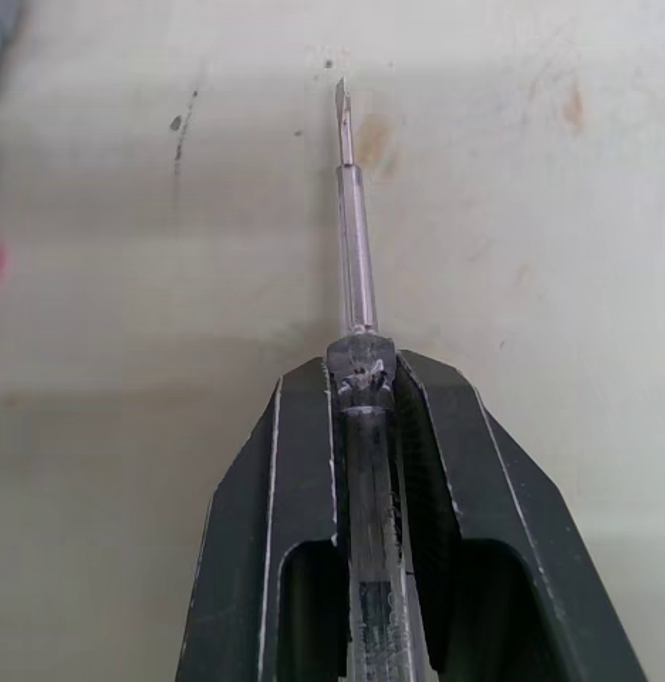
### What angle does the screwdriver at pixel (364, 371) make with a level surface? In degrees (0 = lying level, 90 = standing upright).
11°

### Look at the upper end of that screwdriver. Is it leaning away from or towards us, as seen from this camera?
away from us

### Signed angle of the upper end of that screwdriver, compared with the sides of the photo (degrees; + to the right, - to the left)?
-4

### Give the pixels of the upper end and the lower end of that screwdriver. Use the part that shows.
(340, 79) and (388, 681)

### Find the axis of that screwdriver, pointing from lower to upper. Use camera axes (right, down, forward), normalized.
[-0.04, -0.84, 0.54]

